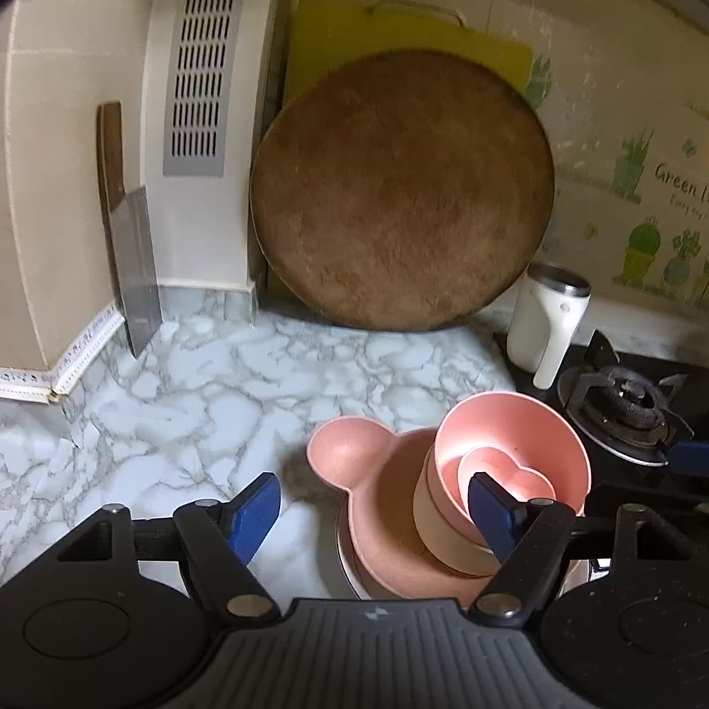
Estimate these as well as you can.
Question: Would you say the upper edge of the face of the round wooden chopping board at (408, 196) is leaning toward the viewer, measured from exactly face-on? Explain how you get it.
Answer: Normal (right, down, forward): [0.10, 0.60, -0.79]
Result: yes

